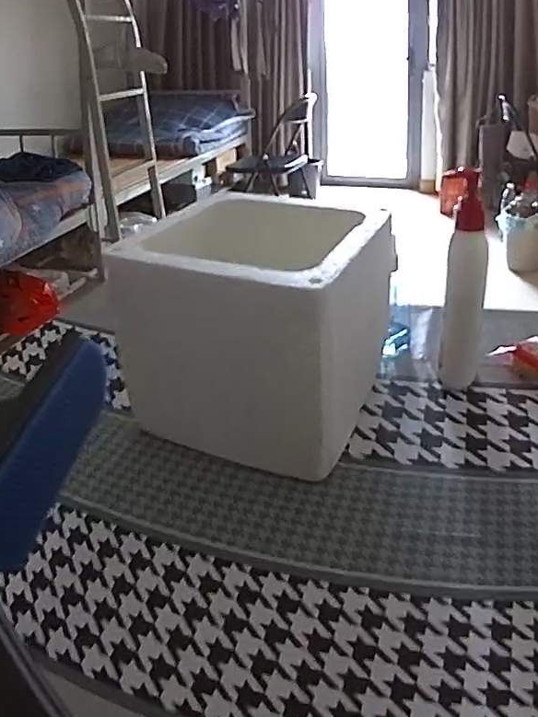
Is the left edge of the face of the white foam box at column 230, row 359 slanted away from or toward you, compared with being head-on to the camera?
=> away
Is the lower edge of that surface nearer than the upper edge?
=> no
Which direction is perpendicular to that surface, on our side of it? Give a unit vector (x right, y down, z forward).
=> [-0.41, 0.50, -0.76]
